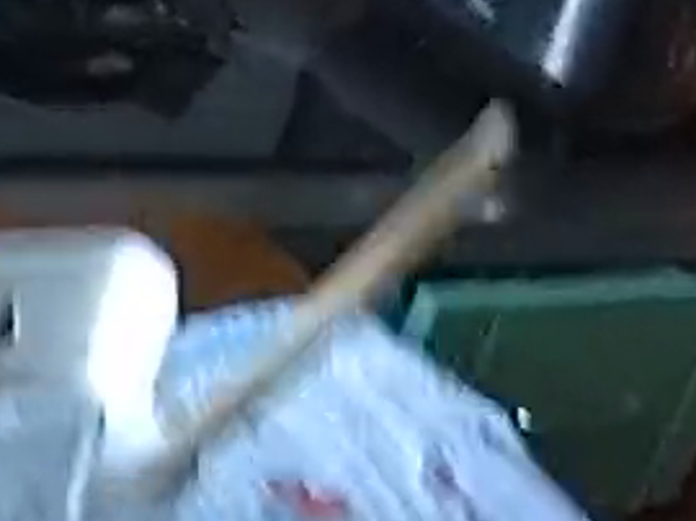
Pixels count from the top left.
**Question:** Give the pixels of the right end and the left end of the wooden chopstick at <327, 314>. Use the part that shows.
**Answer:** <521, 125> and <127, 498>

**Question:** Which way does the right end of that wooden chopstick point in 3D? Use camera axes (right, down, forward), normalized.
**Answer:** (0.61, -0.58, -0.54)

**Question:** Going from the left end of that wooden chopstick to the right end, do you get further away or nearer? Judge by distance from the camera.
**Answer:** nearer

